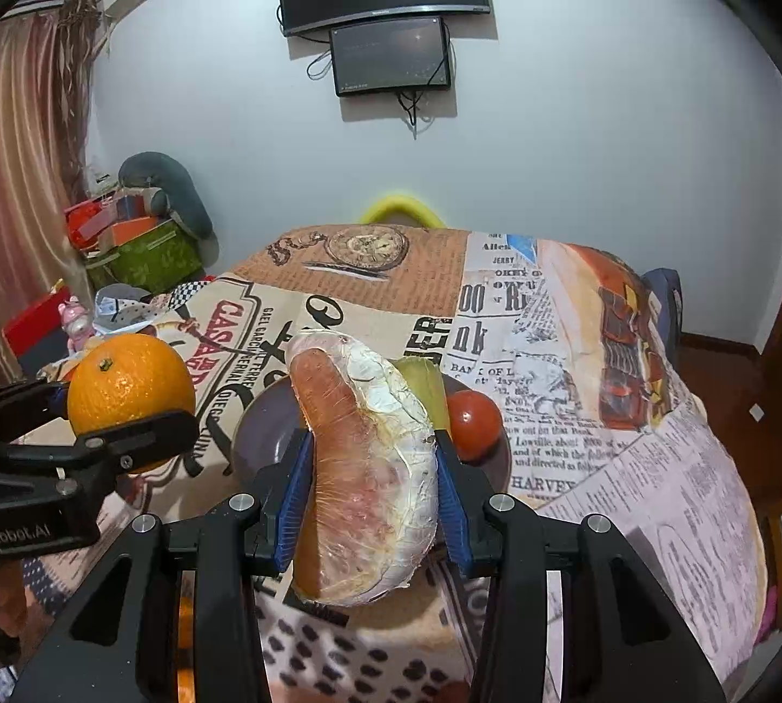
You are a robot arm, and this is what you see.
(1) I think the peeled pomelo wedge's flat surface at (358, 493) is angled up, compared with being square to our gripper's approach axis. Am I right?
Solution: yes
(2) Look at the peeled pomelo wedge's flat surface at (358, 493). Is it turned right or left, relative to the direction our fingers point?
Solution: left
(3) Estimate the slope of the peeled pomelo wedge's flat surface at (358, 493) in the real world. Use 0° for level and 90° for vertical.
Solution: 33°
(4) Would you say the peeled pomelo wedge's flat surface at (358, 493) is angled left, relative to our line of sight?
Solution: yes
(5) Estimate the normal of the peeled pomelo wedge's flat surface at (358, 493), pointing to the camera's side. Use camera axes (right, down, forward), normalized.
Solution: x=-0.36, y=-0.38, z=-0.85
